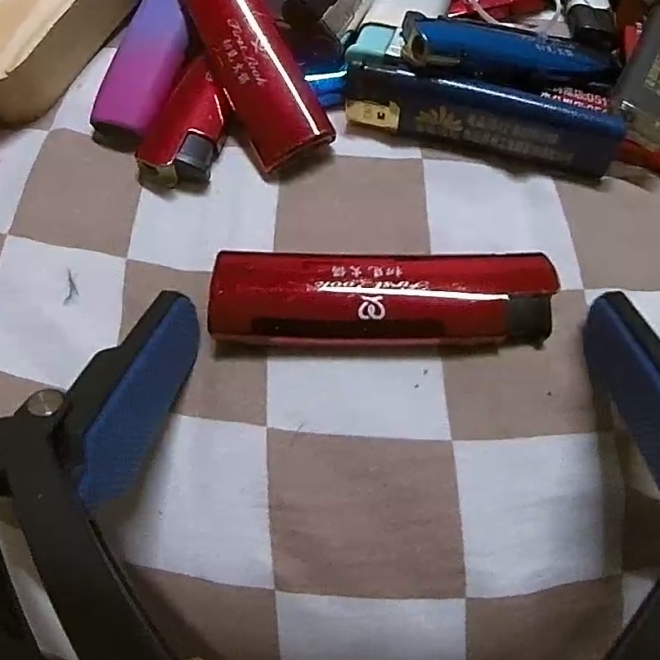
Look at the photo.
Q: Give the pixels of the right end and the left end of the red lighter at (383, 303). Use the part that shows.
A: (558, 300) and (207, 294)
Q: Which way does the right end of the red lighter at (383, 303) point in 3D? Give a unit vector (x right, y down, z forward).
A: (1.00, 0.03, -0.03)
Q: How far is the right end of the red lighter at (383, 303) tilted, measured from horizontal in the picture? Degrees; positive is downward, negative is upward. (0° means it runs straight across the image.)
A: 1
